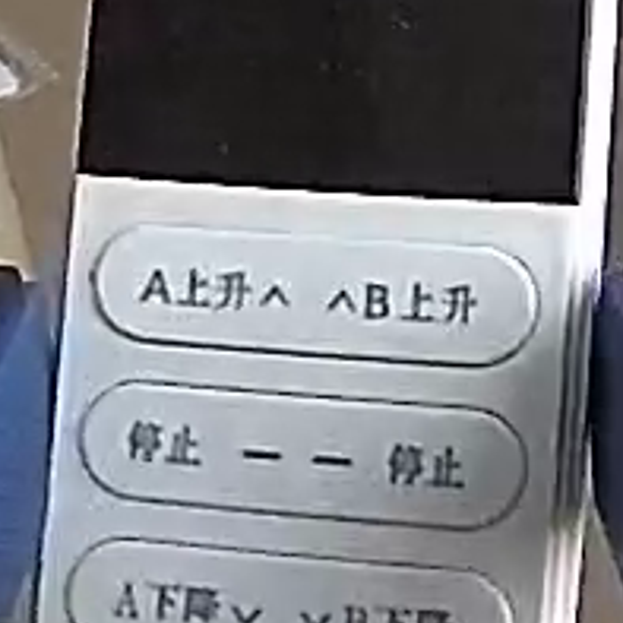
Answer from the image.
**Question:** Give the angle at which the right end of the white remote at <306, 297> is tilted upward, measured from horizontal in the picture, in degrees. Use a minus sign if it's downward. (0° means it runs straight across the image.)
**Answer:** -4

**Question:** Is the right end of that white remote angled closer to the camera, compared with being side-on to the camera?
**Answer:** Yes.

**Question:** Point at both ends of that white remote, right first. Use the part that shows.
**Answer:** <540, 311> and <72, 279>

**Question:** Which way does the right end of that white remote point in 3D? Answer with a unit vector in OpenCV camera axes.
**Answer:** [0.98, 0.07, -0.17]

